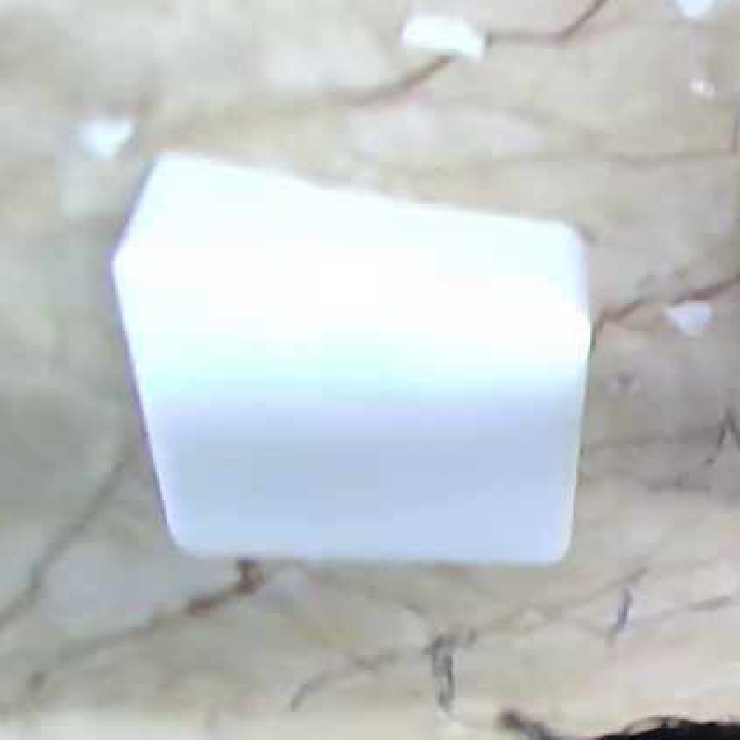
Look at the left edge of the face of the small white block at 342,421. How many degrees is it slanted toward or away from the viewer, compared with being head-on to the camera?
7 degrees away from the viewer
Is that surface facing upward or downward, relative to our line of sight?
downward
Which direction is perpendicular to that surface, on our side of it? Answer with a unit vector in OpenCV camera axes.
[-0.09, 0.56, -0.82]
